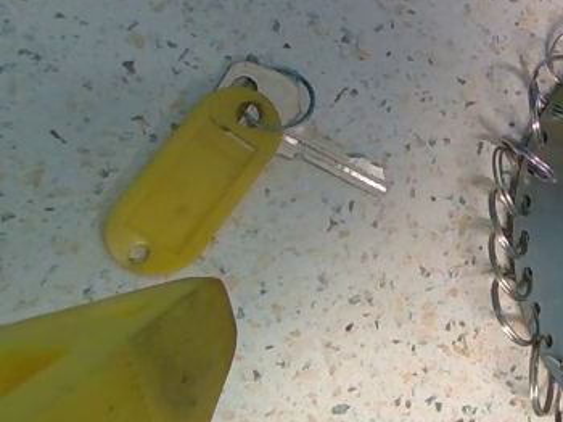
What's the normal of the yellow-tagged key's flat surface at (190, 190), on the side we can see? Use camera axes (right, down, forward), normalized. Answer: x=0.26, y=0.05, z=-0.97
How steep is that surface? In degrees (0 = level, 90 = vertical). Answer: 3 deg
